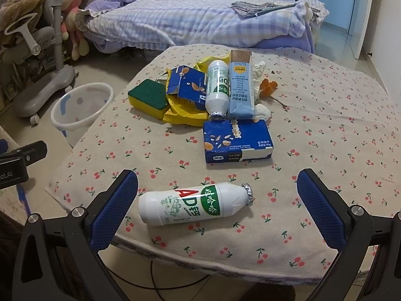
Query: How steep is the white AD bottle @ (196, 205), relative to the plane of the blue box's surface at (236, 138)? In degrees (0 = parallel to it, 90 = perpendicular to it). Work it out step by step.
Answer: Ends: right (252, 193); left (139, 211)
Axis, left to right (right, down, forward): [0.99, -0.15, 0.08]
Other normal: [-0.06, -0.63, -0.77]
Result: 2°
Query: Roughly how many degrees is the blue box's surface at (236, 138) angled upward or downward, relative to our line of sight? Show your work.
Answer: Normal (right, down, forward): [-0.06, -0.63, -0.77]
Result: up by 43°
